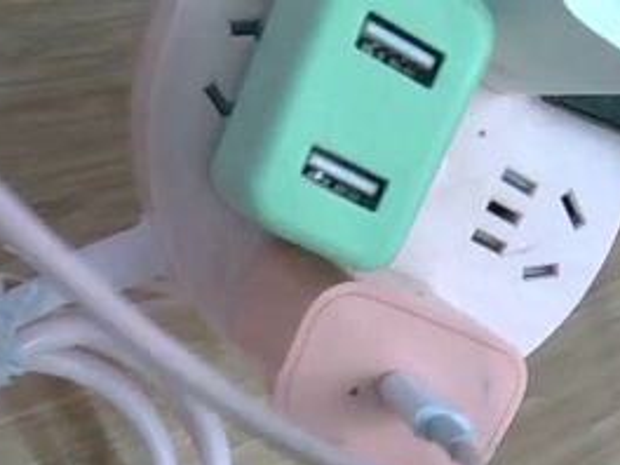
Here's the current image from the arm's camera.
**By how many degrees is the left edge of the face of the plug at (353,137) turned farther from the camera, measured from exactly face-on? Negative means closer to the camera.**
-15

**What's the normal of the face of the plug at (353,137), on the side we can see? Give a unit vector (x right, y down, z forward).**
(0.22, 0.13, -0.97)

